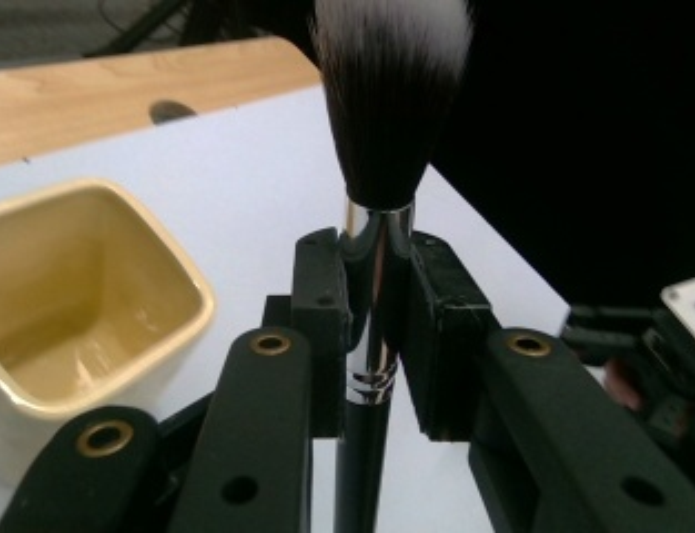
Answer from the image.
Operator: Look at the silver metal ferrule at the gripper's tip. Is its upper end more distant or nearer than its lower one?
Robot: nearer
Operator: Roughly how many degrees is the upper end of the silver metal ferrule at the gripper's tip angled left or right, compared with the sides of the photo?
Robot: right by 3 degrees
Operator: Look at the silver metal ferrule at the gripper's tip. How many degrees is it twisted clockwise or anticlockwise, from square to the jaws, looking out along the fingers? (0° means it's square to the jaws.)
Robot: 0 degrees
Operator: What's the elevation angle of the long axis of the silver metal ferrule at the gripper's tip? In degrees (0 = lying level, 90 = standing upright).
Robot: 49 degrees
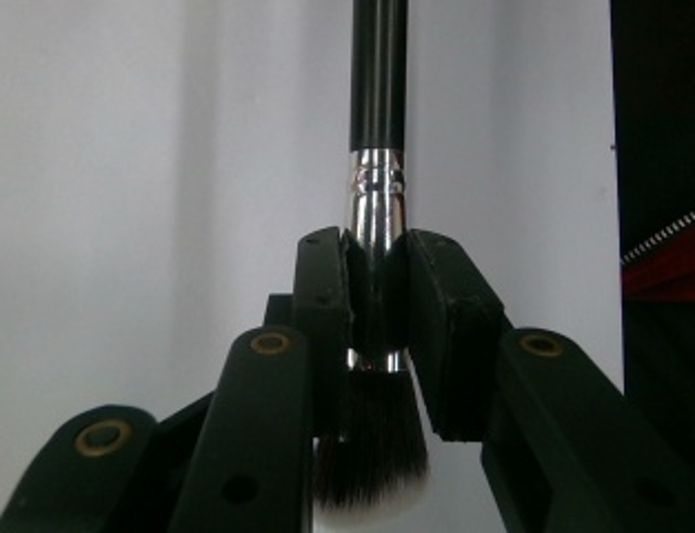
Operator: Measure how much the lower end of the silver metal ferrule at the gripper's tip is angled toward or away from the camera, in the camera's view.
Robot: away by 3 degrees
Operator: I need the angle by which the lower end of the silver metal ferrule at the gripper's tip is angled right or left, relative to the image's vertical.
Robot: right by 1 degree
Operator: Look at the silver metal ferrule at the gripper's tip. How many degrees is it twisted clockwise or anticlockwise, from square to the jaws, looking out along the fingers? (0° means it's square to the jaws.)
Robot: anticlockwise by 1 degree
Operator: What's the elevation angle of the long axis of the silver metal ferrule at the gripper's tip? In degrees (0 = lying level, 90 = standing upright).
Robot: 6 degrees
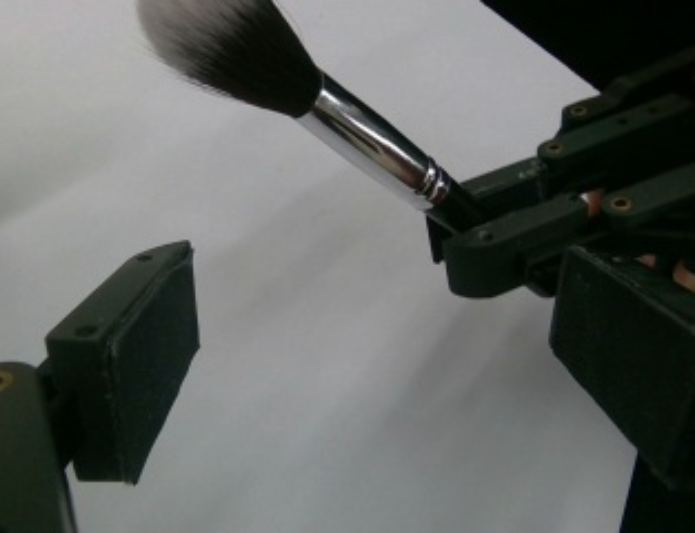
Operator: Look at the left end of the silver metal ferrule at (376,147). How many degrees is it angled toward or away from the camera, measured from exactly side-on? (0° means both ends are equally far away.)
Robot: toward by 35 degrees
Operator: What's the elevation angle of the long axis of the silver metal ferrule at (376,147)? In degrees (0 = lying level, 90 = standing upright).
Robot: 24 degrees
